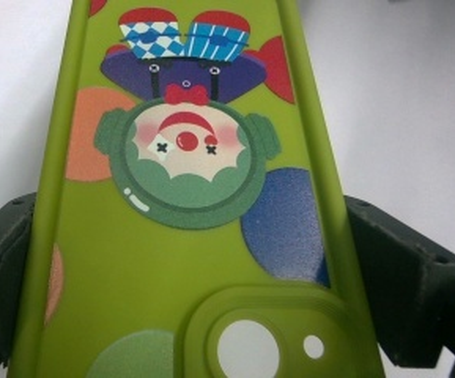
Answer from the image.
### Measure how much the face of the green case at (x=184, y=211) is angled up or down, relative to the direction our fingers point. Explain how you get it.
Normal (right, down, forward): [0.16, -0.38, -0.91]
Fingers: [-0.20, -0.32, 0.93]
Result: up by 41°

